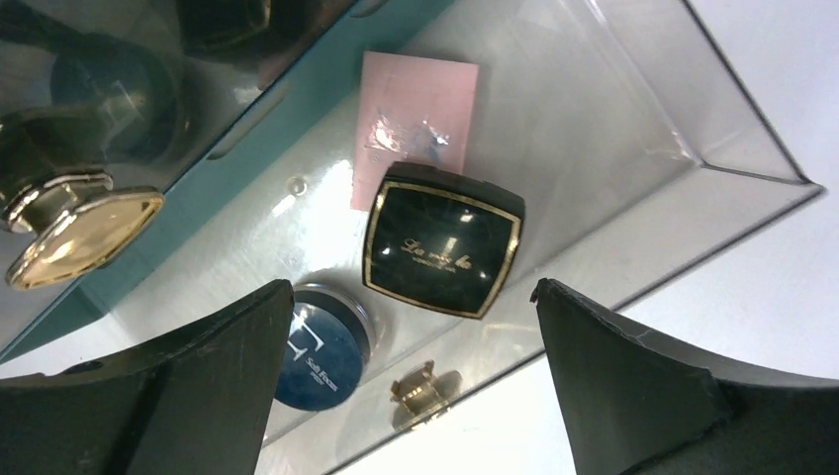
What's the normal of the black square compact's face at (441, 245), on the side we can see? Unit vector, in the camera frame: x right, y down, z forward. (-0.18, 0.46, -0.87)
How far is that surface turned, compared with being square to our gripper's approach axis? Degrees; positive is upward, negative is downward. 23
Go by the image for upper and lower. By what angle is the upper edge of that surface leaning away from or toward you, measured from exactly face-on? 29 degrees toward me
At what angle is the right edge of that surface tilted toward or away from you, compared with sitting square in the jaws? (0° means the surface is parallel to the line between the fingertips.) 11 degrees toward me
